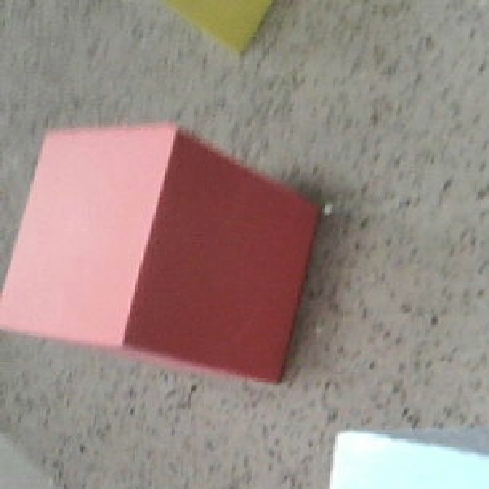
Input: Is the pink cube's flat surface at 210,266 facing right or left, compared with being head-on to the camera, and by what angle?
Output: right by 40°
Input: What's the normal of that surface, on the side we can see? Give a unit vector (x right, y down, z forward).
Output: (0.68, 0.02, -0.74)
